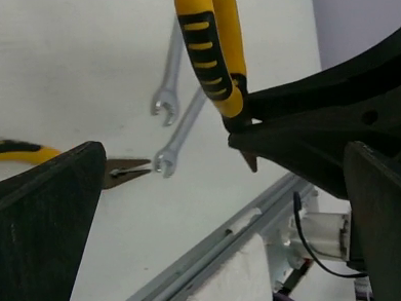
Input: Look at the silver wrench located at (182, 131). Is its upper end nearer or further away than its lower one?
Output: Further away
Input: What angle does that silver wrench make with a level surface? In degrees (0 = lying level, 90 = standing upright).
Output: 0°
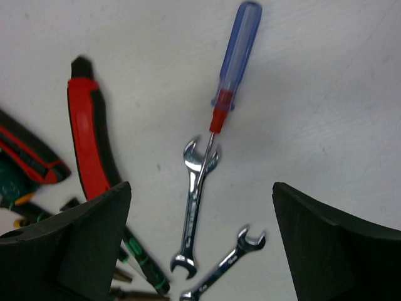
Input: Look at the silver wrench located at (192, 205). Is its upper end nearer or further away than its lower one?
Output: Nearer
